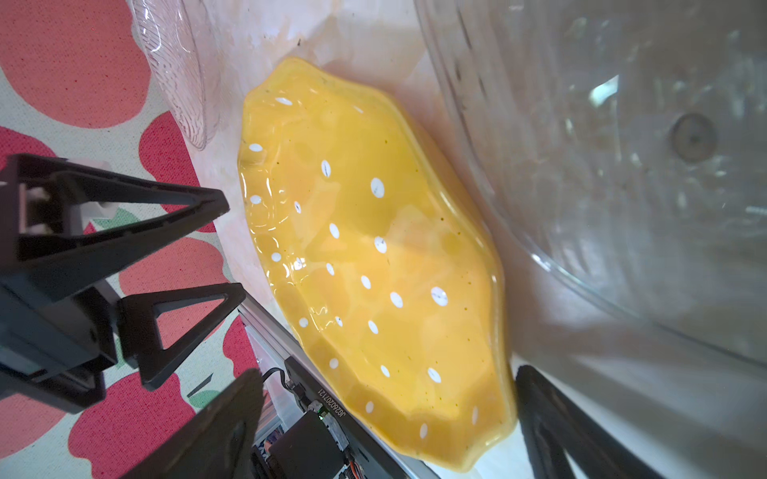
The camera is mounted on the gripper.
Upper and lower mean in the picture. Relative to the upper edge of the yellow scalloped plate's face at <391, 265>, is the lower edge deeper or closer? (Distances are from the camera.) deeper
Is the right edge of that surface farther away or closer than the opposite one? closer
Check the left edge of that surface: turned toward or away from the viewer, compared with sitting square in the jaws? away
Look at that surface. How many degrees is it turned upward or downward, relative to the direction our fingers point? 2° down
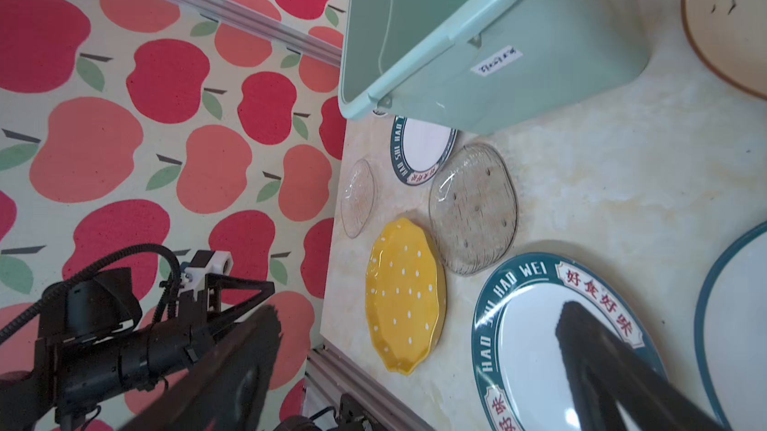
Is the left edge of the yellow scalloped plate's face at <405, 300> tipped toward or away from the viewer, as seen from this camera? away
